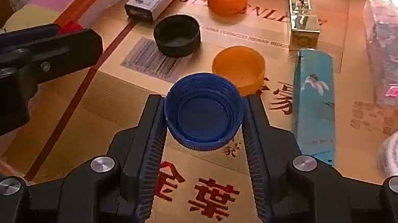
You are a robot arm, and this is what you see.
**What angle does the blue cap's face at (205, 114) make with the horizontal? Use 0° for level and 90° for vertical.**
24°

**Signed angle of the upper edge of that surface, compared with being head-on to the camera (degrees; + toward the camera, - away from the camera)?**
-7

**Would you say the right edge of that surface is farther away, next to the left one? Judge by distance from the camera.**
no

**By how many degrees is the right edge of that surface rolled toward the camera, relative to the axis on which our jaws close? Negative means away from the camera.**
10

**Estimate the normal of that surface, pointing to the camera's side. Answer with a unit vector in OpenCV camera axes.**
x=-0.20, y=-0.12, z=-0.97

